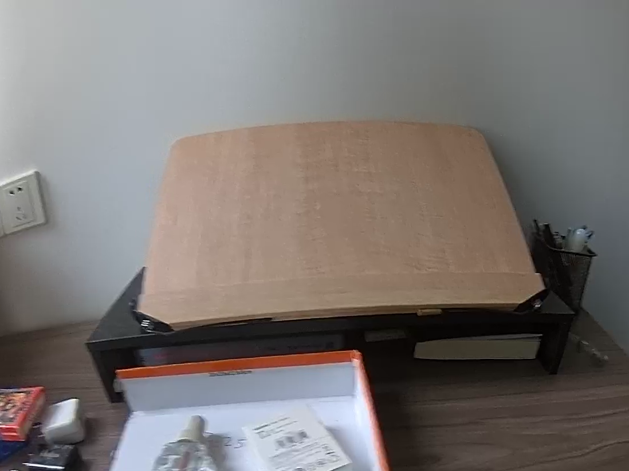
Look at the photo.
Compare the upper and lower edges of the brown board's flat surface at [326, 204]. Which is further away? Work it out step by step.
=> Normal (right, down, forward): (-0.03, -0.61, -0.79)
Result: The upper edge.
